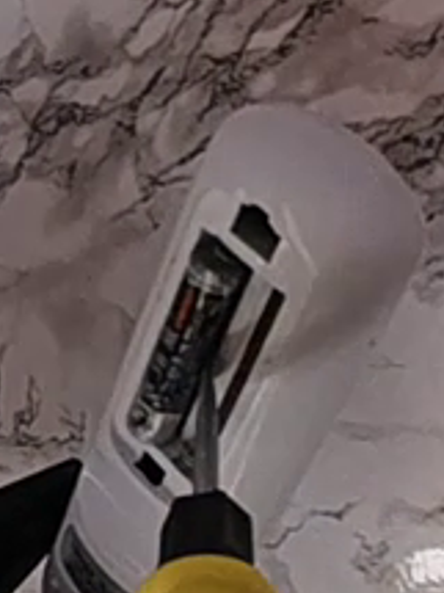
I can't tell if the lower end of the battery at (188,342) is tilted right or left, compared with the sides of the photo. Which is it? Left.
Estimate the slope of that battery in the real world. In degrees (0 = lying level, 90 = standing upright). 3 deg.
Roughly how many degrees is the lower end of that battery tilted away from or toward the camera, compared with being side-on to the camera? 33 deg away from the camera.
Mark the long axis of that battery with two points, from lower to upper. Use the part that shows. (147,440) and (230,243)
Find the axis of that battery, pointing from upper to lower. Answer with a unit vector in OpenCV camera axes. x=-0.34, y=0.80, z=0.48
